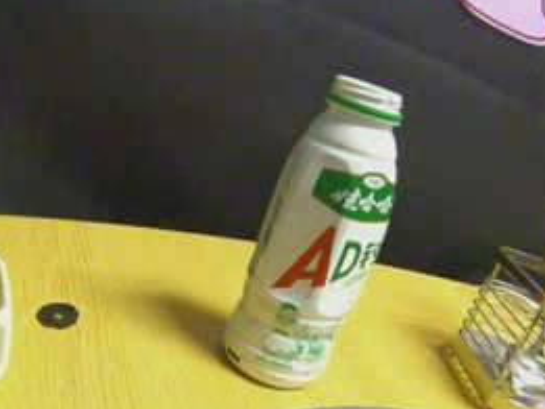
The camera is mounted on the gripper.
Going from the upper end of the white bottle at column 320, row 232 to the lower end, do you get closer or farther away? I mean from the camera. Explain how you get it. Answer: Ends: lower column 263, row 382; upper column 363, row 81
Axis, upper to lower (right, down, forward): x=-0.27, y=0.94, z=0.20
Result: Farther away.
